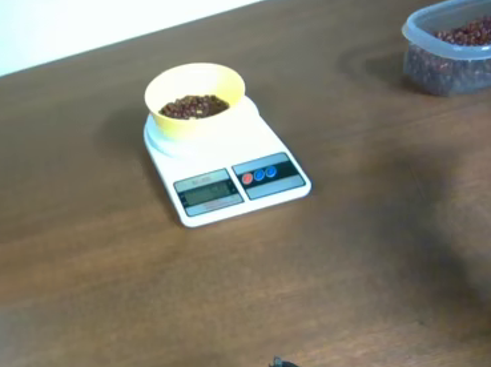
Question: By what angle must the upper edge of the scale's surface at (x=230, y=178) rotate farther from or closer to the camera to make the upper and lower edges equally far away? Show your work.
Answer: Normal (right, down, forward): x=0.13, y=-0.63, z=-0.77
Result: turn it 40 degrees closer to the camera

